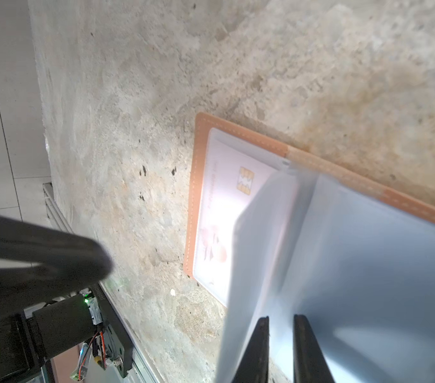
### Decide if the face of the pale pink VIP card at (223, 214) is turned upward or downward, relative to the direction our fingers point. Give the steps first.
Normal (right, down, forward): (-0.80, 0.13, -0.59)
Fingers: (0.25, -0.39, 0.89)
Result: up

